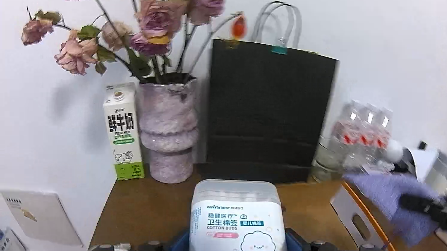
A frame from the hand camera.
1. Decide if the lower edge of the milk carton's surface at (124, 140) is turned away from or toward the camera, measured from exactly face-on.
Away from the camera
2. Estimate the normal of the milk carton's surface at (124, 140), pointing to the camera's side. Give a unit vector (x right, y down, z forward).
(0.25, 0.39, -0.89)
